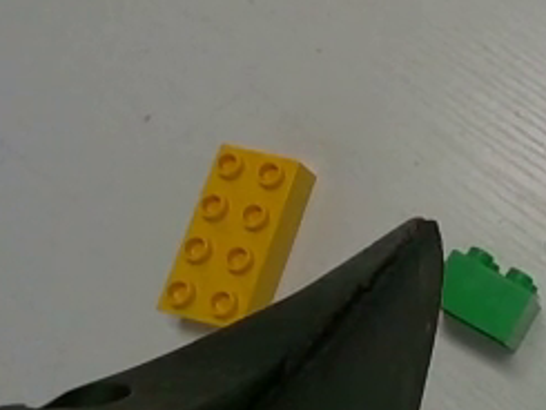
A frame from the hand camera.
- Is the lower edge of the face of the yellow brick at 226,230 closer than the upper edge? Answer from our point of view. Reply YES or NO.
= YES
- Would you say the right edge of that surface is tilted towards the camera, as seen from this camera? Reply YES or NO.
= YES
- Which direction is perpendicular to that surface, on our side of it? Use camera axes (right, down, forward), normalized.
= (-0.36, -0.26, -0.90)
